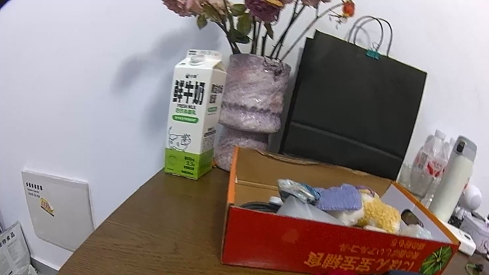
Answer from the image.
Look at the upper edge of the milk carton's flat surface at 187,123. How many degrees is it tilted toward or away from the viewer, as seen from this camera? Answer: 7 deg toward the viewer
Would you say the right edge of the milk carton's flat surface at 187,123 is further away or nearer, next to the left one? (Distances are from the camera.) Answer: nearer
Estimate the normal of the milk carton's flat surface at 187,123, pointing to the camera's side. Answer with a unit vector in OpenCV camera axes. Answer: x=-0.24, y=0.15, z=-0.96
